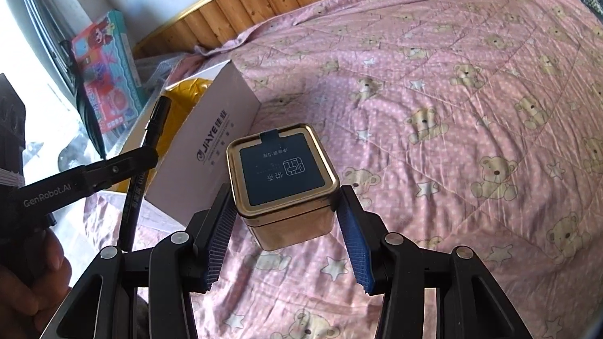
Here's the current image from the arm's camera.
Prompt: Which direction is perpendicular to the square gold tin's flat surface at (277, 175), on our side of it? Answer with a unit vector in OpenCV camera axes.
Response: (-0.09, -0.54, -0.84)

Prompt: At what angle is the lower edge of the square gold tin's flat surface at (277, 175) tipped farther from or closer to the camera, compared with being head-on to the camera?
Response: 32 degrees closer to the camera

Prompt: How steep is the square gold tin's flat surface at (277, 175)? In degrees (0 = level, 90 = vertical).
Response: 18 degrees

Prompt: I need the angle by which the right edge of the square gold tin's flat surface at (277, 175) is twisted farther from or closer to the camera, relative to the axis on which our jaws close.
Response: 9 degrees closer to the camera

